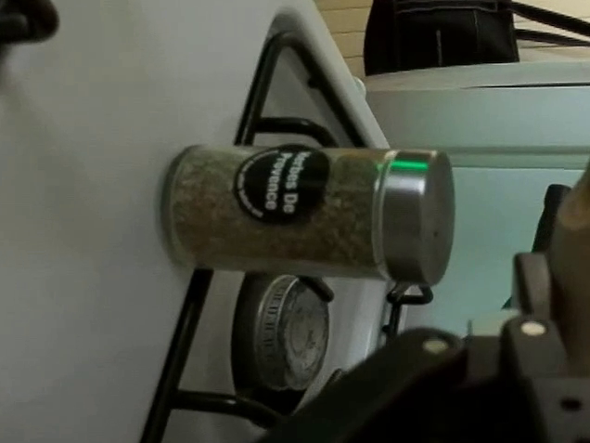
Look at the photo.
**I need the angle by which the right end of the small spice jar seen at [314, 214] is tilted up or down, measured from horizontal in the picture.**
5° down

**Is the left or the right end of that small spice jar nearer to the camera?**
right

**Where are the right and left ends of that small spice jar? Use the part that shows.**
[453, 226] and [162, 201]

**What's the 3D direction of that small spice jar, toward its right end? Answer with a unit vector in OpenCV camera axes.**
(0.90, 0.08, -0.43)

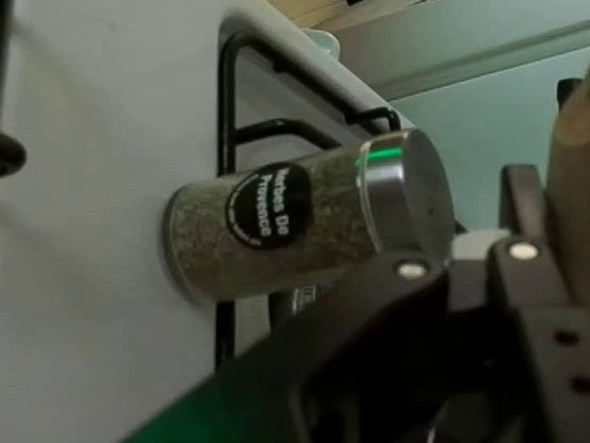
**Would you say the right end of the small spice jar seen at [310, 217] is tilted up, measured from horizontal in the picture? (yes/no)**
yes

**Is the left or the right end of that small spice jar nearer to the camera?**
right

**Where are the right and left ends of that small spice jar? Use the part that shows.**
[446, 178] and [164, 260]

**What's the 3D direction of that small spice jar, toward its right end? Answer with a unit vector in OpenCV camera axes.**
(0.86, -0.24, -0.45)

